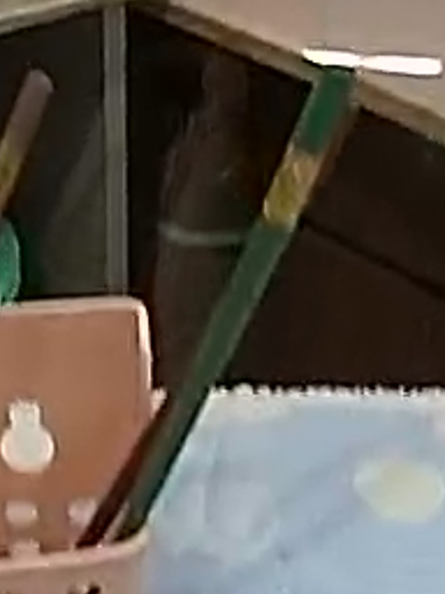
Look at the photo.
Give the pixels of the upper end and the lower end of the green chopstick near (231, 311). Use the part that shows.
(350, 70) and (105, 547)

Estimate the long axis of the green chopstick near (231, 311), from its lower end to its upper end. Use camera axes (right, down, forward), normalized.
(0.37, -0.74, -0.56)

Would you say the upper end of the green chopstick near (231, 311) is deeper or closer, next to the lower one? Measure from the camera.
Closer.

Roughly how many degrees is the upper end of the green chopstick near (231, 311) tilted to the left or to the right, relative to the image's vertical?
Right by 27 degrees.

